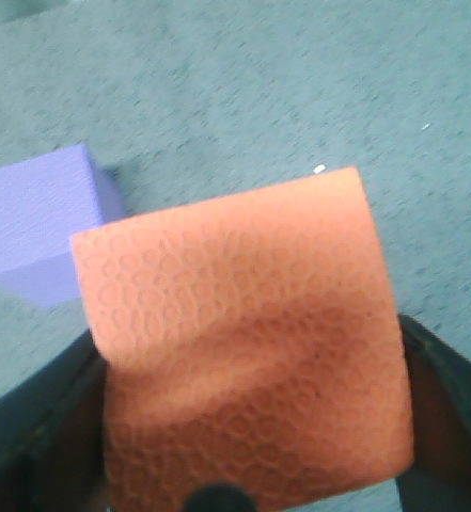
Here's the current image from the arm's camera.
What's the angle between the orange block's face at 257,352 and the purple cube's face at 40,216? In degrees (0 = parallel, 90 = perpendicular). 17°
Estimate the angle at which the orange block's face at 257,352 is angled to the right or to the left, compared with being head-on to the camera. right by 5°
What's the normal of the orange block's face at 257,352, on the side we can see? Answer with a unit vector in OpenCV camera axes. (0.04, -0.14, -0.99)
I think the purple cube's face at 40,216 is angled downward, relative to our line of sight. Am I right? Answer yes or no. no
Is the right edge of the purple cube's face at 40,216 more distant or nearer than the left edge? nearer
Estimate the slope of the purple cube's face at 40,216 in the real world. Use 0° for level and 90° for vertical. 1°
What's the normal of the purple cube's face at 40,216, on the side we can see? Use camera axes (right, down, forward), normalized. (-0.15, -0.35, -0.93)
